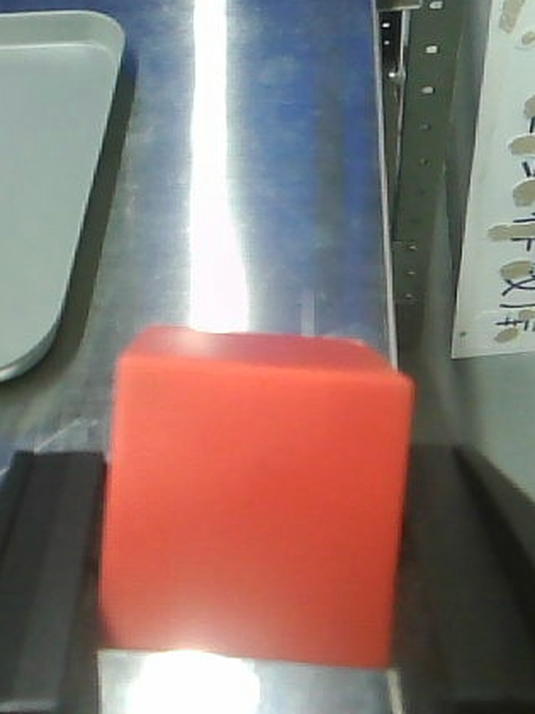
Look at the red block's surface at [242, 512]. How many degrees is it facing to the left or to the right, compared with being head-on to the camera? 1 degree right.
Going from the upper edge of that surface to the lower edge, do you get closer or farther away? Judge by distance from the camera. Farther away.
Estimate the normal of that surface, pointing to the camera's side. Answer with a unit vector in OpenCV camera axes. [0.05, 0.17, -0.98]
